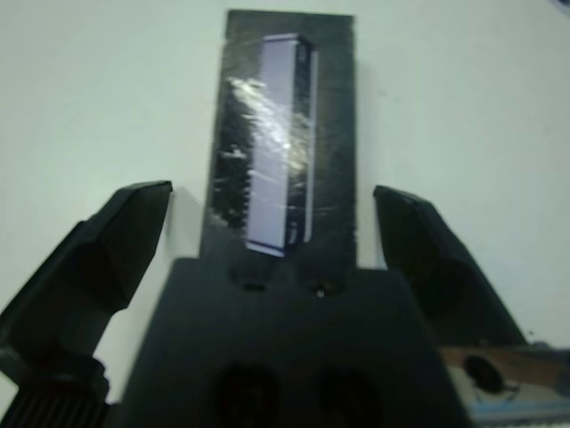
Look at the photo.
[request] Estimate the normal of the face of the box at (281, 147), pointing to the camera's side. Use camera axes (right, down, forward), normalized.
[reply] [0.04, -0.23, -0.97]
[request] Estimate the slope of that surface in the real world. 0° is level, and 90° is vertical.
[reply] 3 degrees.
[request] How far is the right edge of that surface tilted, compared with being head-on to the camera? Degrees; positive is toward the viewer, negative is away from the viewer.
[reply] -1
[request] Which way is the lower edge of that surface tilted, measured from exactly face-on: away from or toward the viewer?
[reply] Toward.
